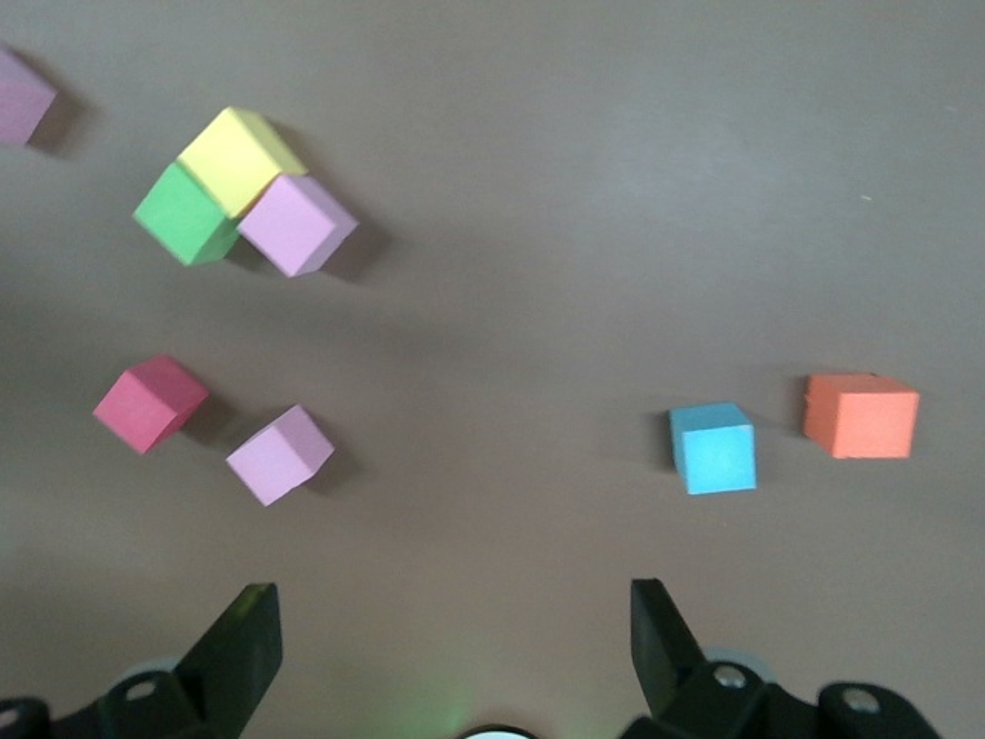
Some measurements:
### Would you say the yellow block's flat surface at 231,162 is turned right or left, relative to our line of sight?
left

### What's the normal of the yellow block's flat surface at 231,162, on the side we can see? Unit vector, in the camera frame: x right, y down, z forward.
(-0.08, 0.29, -0.95)

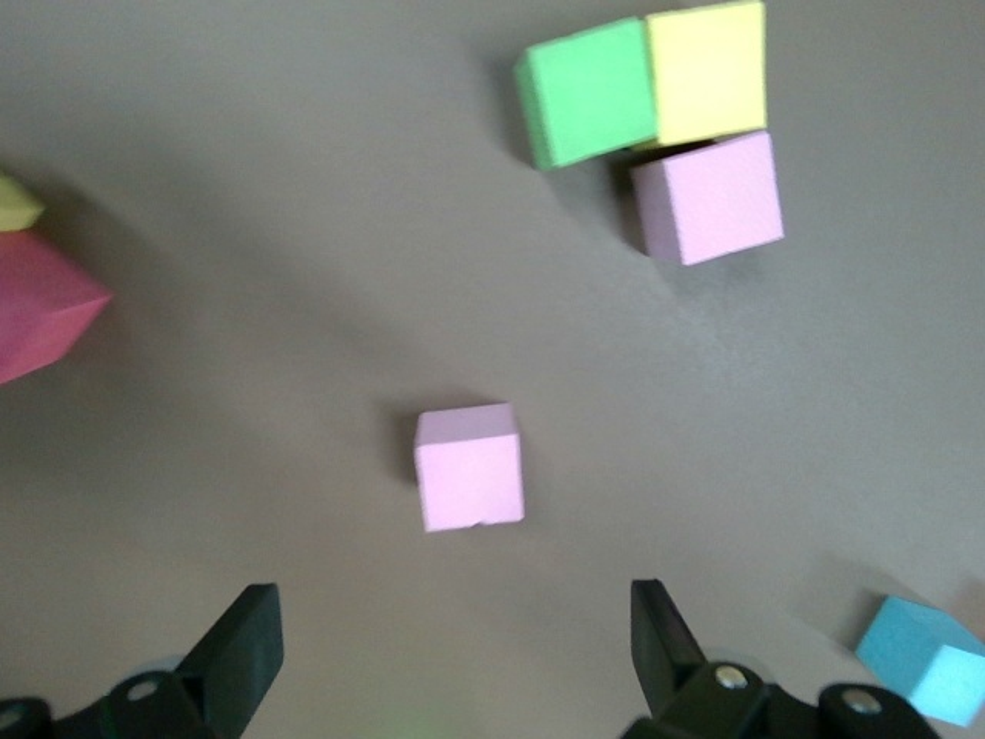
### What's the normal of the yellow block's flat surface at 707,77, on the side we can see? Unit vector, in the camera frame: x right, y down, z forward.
(0.07, 0.27, -0.96)

